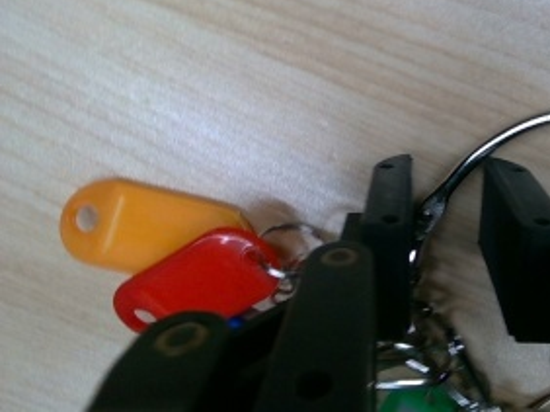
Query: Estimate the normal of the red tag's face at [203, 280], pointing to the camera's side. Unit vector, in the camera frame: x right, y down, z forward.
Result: x=-0.35, y=0.40, z=-0.85
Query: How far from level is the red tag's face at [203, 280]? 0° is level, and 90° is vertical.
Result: 8 degrees
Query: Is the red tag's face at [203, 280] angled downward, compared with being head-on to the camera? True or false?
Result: true
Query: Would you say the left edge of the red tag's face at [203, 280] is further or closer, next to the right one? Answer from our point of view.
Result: further
